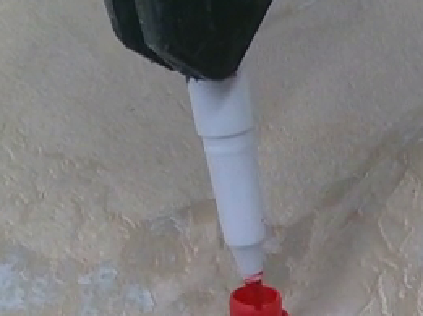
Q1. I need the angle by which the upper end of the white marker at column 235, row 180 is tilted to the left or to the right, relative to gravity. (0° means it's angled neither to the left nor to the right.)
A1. 1 deg left

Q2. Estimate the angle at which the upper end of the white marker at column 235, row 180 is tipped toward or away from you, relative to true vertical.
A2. 34 deg away

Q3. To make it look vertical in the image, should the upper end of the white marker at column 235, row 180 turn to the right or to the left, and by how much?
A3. Turn it 9 deg right

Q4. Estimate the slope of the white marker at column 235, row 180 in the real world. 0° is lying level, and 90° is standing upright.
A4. 56 deg

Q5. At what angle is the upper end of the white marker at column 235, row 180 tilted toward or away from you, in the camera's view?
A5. 24 deg toward

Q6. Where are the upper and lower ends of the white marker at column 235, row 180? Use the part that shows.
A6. column 218, row 75 and column 251, row 279

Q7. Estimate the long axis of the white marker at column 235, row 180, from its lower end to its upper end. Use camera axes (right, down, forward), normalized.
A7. (-0.16, -0.92, -0.36)

